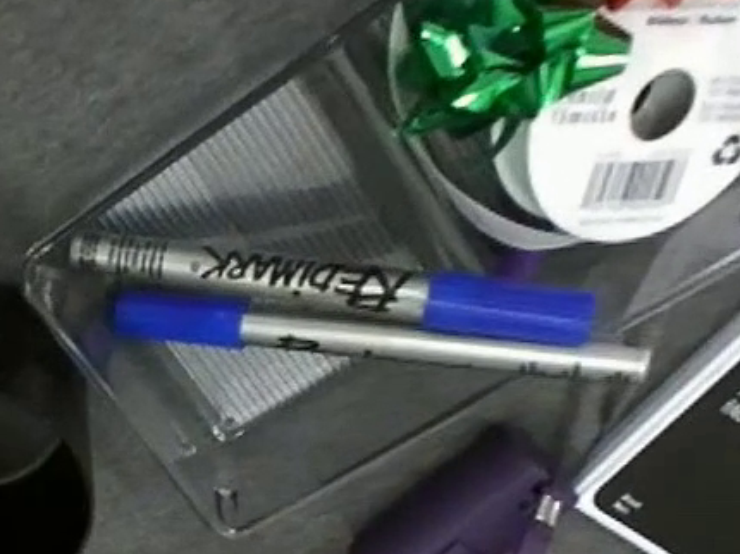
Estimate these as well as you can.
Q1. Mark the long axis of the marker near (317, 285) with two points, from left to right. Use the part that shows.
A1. (69, 248) and (593, 326)

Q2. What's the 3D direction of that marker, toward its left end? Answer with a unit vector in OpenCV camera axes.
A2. [-0.97, -0.18, 0.15]

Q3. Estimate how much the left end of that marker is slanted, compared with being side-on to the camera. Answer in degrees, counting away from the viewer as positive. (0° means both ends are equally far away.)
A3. 11

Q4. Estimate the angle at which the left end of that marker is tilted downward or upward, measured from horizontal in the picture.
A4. Upward by 8°

